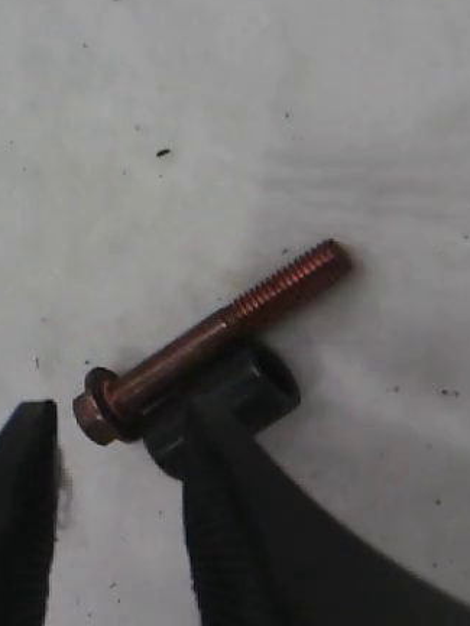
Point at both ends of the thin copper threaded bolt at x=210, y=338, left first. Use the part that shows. x=79, y=424 and x=345, y=250
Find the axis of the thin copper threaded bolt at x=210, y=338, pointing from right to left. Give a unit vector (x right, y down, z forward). (-0.80, 0.54, 0.27)
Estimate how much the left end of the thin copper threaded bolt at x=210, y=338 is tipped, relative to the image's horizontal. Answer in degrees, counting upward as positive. -33
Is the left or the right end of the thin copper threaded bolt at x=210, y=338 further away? Left.
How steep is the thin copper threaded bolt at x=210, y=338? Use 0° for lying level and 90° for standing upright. 4 degrees.
